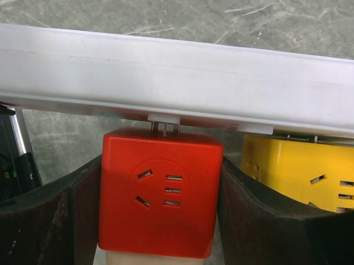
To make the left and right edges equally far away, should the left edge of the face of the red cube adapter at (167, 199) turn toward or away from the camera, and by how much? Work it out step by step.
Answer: Normal (right, down, forward): [0.00, 0.06, -1.00]
Result: Turn it toward the camera by 2°.
